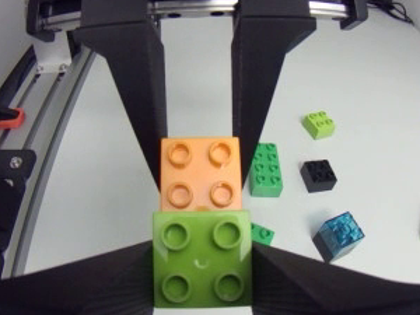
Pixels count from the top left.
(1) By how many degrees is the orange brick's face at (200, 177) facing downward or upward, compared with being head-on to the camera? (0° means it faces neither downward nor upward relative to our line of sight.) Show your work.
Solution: Normal (right, down, forward): x=0.06, y=-0.29, z=-0.95
Result: 13° up
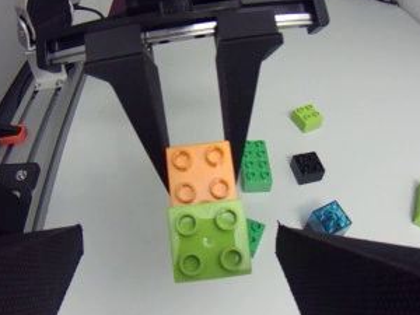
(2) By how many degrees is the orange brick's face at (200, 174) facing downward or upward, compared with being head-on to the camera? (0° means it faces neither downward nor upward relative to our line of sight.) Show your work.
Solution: Normal (right, down, forward): x=0.04, y=-0.34, z=-0.94
Result: 17° up
